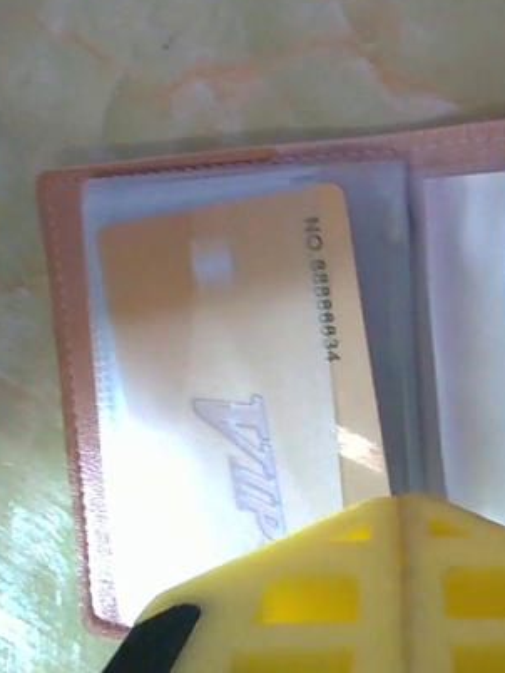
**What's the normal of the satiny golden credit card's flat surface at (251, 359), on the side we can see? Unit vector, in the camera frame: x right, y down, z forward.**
x=-0.58, y=0.22, z=-0.79

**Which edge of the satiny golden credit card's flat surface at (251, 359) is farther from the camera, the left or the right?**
Left

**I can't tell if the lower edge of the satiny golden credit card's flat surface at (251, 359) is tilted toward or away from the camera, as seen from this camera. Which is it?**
Away

